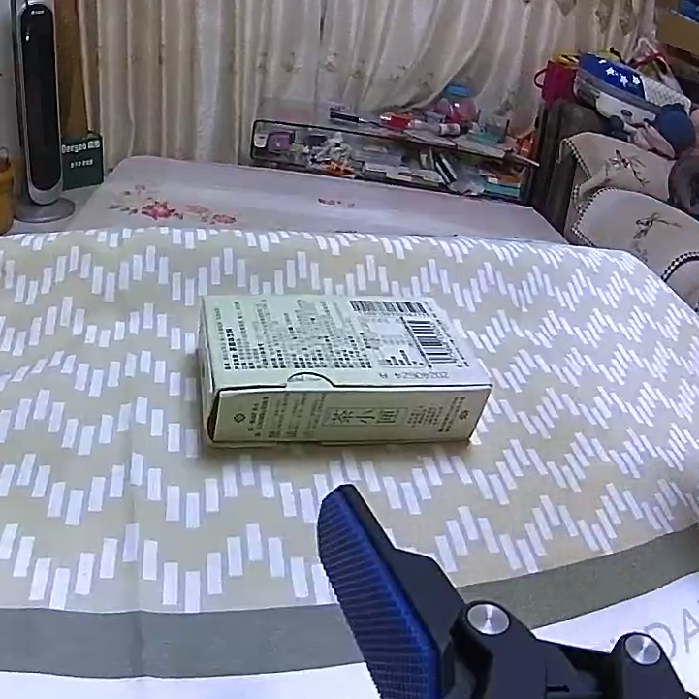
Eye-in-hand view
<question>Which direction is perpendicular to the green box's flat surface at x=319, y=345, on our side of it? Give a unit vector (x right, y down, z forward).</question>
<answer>x=0.18, y=-0.82, z=-0.54</answer>
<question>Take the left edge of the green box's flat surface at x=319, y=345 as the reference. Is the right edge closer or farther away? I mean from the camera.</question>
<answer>Farther away.</answer>
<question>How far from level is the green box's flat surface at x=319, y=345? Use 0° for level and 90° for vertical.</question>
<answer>1°.</answer>
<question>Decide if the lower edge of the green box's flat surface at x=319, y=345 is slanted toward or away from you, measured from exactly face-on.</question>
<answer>Toward.</answer>
